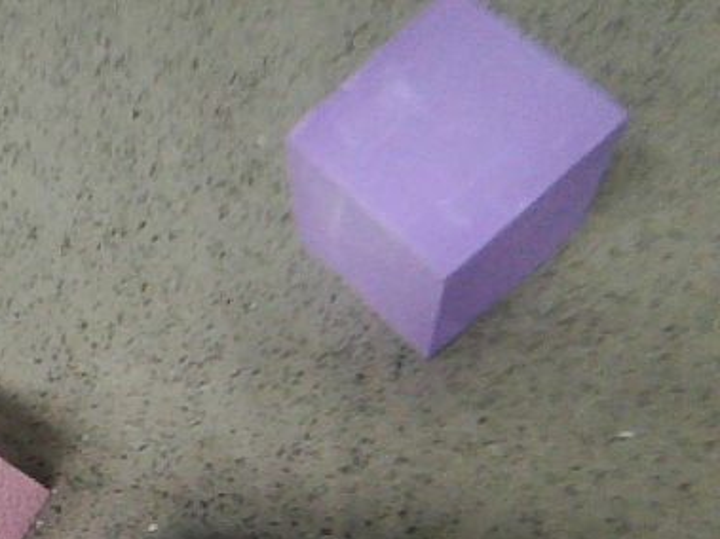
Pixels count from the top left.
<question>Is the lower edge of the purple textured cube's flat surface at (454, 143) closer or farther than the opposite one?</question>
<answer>Closer</answer>
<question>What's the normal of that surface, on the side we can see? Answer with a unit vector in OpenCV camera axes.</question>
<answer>[0.00, -0.41, -0.91]</answer>
